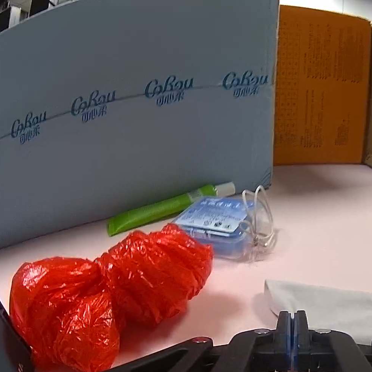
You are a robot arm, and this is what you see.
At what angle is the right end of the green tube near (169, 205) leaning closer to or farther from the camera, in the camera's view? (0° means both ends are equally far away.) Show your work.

Ends: right (233, 184); left (107, 231)
Axis, left to right (right, down, forward): (0.94, -0.30, 0.17)
Result: 6° farther from the camera.

